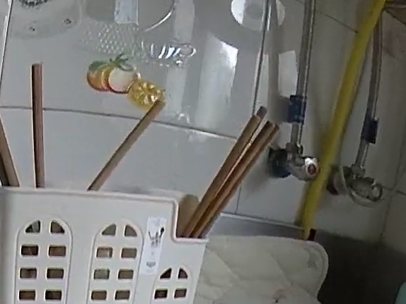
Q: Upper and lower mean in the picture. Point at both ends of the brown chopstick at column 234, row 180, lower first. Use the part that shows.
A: column 194, row 238 and column 274, row 122
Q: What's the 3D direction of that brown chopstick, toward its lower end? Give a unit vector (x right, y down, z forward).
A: x=-0.49, y=0.82, z=0.31
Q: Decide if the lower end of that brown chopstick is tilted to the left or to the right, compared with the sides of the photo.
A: To the left.
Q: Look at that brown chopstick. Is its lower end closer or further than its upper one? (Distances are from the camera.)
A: Further.
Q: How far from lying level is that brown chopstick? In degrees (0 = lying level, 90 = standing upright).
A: 62 degrees.
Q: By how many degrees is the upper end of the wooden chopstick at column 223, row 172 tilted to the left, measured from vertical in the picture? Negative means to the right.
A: -32
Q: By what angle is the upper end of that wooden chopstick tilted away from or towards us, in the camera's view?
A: Towards us by 15 degrees.
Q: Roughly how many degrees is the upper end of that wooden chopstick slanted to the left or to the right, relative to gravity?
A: To the right by 21 degrees.
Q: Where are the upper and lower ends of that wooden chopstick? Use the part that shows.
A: column 264, row 107 and column 182, row 238
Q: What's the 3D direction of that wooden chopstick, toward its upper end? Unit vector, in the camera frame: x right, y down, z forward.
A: x=0.48, y=-0.84, z=-0.24
